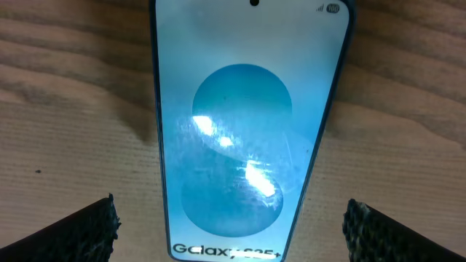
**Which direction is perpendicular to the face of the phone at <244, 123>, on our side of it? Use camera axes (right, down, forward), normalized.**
x=-0.01, y=0.47, z=-0.88

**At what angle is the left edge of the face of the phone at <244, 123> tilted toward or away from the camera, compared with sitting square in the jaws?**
0°

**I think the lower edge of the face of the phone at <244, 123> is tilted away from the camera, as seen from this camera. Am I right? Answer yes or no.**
yes

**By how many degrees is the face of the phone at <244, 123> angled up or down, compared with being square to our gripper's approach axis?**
2° down

